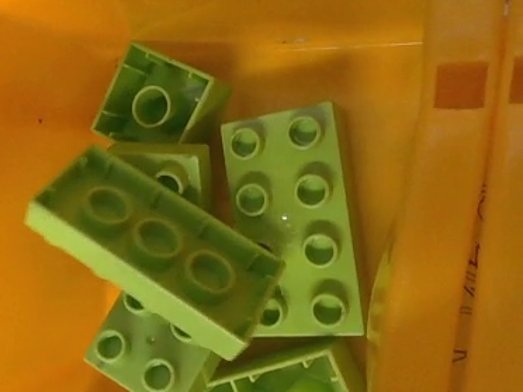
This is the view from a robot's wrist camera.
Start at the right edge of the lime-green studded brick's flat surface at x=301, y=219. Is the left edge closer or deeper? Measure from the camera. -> Deeper
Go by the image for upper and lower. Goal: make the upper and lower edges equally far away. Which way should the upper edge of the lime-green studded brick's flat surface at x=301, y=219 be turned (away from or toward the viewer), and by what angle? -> 0 degrees
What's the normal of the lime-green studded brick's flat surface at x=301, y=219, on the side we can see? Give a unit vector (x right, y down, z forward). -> (-0.22, -0.04, -0.97)
